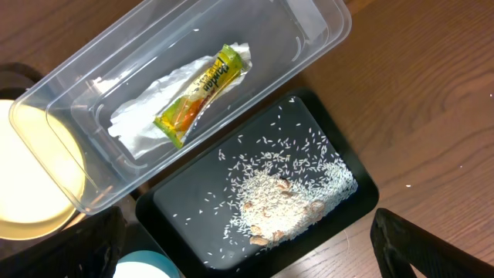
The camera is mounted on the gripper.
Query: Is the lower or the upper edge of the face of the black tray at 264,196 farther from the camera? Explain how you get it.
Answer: Normal (right, down, forward): [0.01, 0.12, -0.99]
Result: lower
